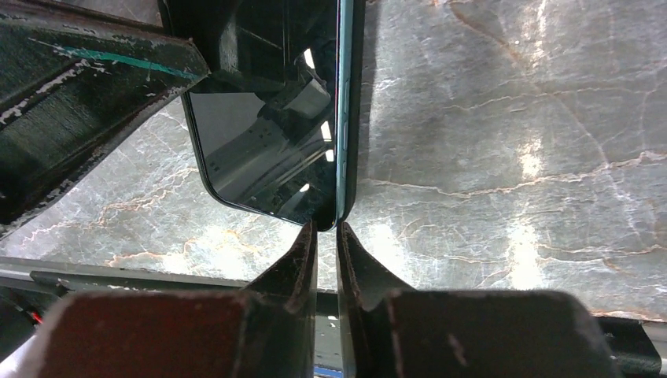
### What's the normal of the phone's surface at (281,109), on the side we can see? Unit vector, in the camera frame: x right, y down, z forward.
(-0.31, 0.48, -0.82)

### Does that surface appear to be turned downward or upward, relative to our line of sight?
Downward

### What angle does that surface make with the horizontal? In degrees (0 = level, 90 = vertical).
4 degrees

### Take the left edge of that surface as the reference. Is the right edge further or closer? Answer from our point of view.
Closer

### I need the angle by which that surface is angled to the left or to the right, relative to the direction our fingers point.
To the left by 19 degrees

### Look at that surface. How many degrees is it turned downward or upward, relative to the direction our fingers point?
Upward by 21 degrees

